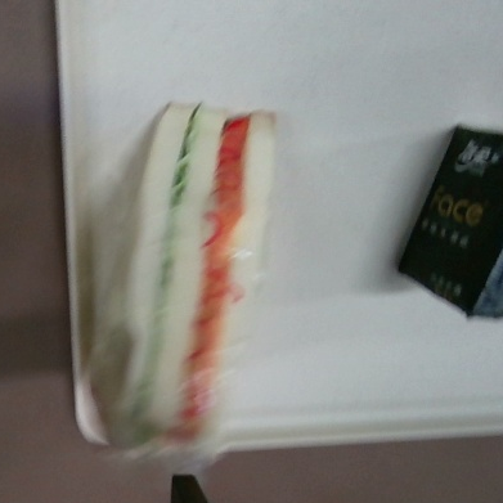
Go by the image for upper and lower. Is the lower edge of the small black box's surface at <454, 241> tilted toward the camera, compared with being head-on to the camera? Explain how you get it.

Normal (right, down, forward): x=-0.91, y=-0.10, z=-0.41
Result: yep

